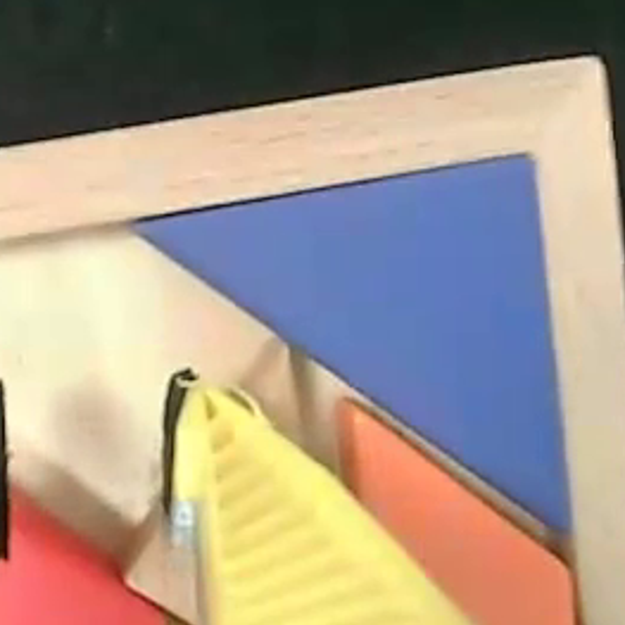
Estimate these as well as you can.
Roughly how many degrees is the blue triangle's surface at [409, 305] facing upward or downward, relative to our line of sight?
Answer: Down by 11 degrees
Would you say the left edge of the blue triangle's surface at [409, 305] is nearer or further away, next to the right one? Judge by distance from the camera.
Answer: Nearer
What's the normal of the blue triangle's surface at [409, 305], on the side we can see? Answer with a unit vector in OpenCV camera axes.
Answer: (0.26, 0.18, -0.95)
